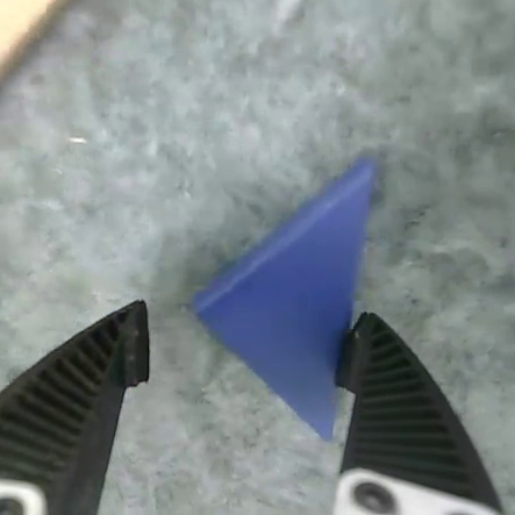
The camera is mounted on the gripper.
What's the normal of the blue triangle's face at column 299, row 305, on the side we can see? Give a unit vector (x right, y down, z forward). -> x=0.13, y=0.34, z=-0.93
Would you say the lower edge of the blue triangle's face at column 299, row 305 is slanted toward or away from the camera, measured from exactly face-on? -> Away
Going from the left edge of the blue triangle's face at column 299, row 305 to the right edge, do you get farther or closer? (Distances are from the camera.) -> Farther
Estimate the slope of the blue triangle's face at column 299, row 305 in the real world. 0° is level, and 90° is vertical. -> 1 deg
